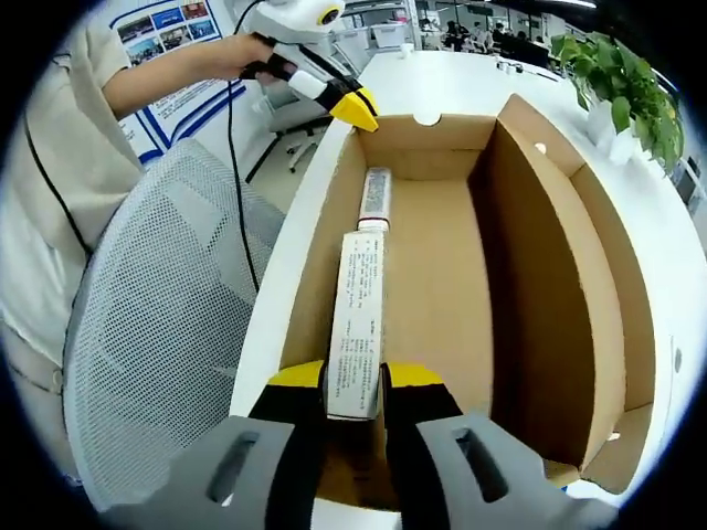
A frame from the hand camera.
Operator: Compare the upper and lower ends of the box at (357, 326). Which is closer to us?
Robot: The lower end
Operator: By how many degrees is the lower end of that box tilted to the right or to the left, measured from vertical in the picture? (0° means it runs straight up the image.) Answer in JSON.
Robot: {"direction": "left", "degrees": 4}
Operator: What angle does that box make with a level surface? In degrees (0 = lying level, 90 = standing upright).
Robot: 1°
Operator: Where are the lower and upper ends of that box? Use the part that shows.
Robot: (349, 420) and (364, 231)
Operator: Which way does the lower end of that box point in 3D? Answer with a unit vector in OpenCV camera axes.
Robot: (-0.08, 0.87, -0.49)
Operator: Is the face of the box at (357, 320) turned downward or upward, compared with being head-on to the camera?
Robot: Up
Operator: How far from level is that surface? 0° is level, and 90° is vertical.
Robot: 5°
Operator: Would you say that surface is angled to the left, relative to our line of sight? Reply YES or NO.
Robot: YES
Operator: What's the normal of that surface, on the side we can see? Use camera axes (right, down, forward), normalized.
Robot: (-0.16, -0.50, -0.85)
